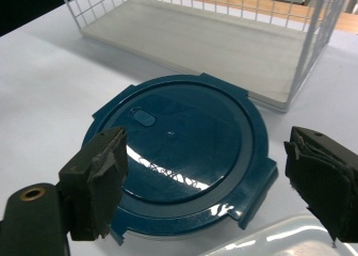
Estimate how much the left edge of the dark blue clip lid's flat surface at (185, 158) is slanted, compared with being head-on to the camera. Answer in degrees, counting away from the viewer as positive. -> 8
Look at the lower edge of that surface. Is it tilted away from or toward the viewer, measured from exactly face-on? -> Toward the viewer.
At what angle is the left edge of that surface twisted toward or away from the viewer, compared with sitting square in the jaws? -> 7° away from the viewer.
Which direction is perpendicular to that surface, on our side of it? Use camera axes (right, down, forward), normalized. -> x=-0.14, y=-0.59, z=-0.79
